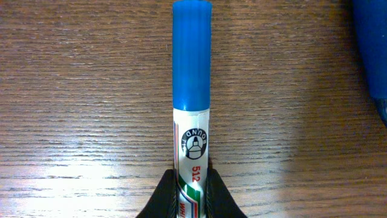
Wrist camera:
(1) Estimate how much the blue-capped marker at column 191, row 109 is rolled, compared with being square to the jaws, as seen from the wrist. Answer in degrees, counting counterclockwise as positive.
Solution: 1
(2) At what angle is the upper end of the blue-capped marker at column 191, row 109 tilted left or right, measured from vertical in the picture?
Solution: 1° left.
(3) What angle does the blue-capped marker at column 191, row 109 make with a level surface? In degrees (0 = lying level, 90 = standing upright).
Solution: 2°.
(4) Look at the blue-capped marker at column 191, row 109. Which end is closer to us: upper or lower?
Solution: Upper.
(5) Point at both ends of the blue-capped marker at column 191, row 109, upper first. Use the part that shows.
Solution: column 190, row 0 and column 192, row 217
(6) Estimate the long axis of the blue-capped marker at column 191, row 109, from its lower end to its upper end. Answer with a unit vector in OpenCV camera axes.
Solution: (-0.01, -0.98, -0.22)
